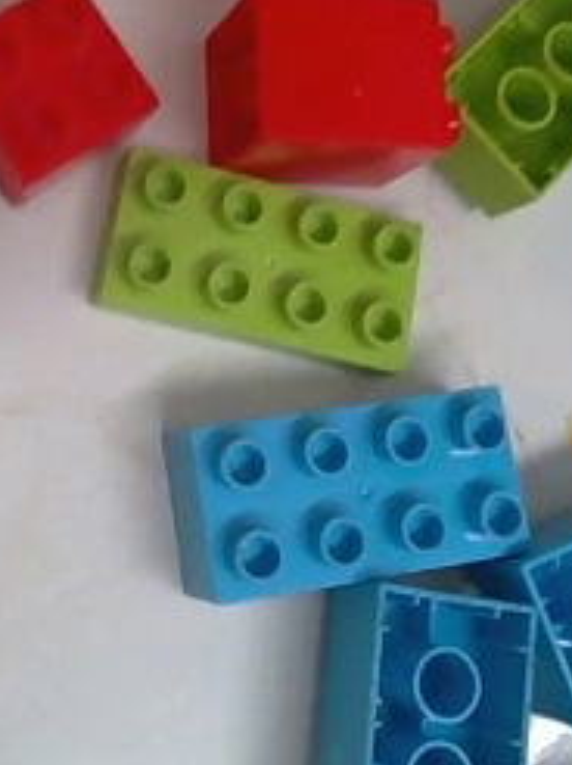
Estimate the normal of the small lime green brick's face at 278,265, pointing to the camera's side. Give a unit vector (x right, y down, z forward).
(0.36, -0.09, -0.93)

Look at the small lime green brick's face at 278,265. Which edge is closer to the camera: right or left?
the left edge

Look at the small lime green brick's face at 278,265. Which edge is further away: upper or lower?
the upper edge

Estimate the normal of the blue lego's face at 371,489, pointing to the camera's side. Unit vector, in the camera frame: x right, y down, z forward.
(0.35, -0.10, -0.93)

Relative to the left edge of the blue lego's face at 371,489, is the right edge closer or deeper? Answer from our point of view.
deeper

